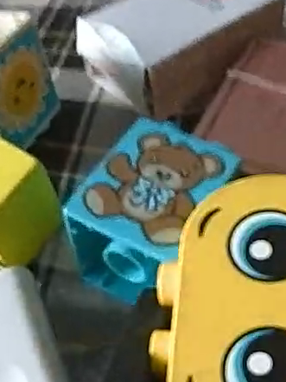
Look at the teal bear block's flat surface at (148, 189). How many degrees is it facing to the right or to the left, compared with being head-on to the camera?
to the left by 2°

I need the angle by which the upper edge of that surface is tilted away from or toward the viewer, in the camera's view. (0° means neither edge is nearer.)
away from the viewer by 40°

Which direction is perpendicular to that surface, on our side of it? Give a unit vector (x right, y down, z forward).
(-0.04, -0.64, -0.77)

